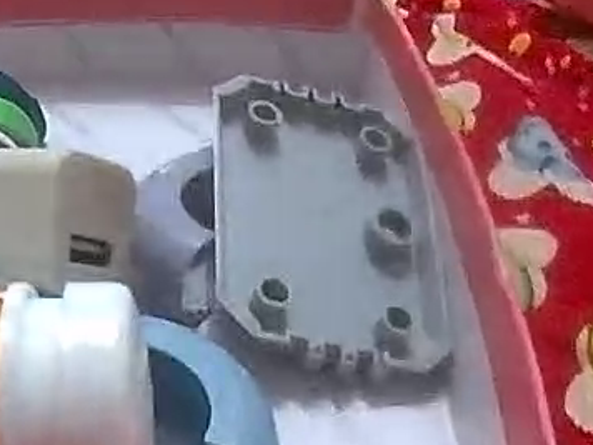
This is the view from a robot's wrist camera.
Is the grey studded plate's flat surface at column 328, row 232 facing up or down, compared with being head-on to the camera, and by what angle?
up by 40°
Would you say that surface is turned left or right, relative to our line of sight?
right
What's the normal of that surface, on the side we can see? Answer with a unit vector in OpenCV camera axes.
(0.29, -0.62, -0.73)
